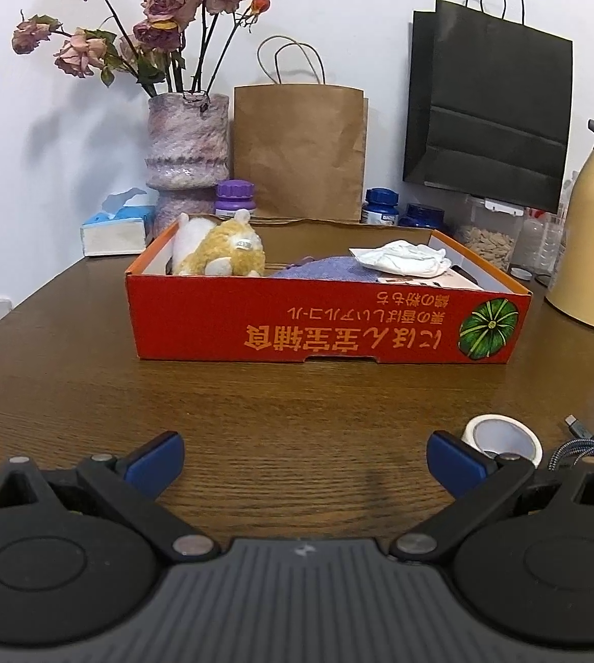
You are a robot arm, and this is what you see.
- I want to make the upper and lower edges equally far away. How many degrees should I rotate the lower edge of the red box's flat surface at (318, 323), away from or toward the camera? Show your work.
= Normal (right, down, forward): x=0.08, y=0.52, z=-0.85
Result: Turn it toward the camera by 30°
